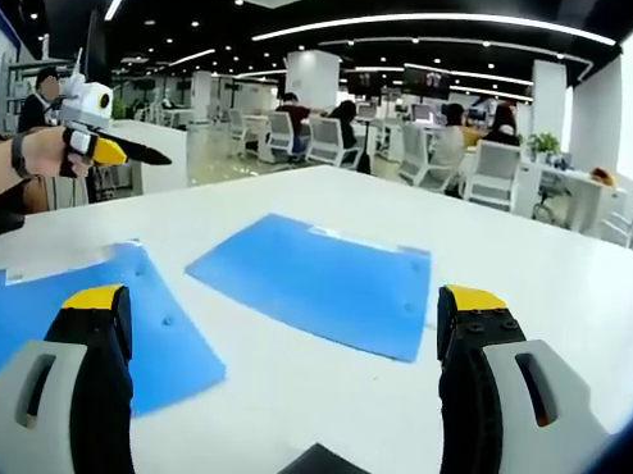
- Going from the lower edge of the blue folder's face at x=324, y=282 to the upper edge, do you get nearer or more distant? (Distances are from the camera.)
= More distant.
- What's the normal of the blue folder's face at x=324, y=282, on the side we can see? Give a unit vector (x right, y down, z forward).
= (0.06, -0.86, -0.51)
